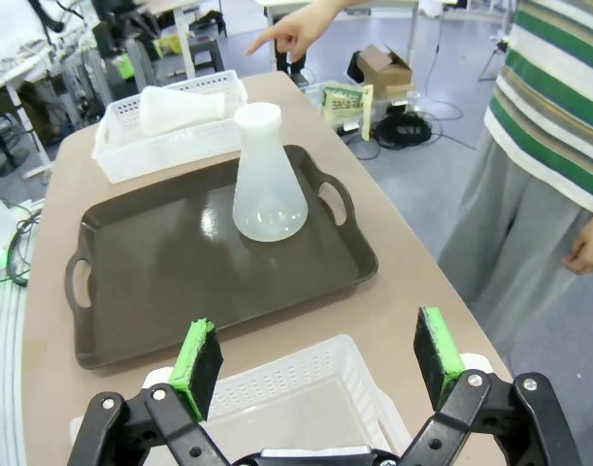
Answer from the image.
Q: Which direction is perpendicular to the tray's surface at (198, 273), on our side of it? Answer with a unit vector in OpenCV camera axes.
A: [-0.06, -0.64, -0.77]
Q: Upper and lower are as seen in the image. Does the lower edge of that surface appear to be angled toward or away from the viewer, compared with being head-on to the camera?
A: toward
